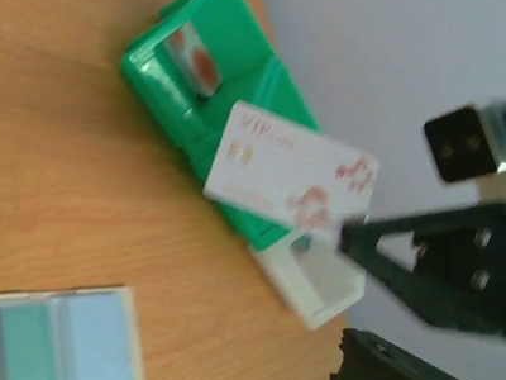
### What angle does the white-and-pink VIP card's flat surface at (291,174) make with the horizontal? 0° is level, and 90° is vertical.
40°

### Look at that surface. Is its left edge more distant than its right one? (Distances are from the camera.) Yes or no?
No

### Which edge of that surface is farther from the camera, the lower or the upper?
Upper

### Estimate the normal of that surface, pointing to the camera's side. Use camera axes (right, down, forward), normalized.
(0.37, -0.17, -0.91)

